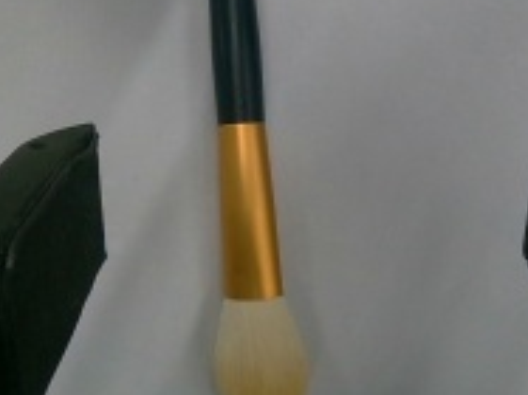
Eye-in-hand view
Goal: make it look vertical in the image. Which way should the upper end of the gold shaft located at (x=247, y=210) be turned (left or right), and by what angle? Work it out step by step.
Ends: upper (x=239, y=124); lower (x=256, y=298)
Result: Turn it right by 6 deg

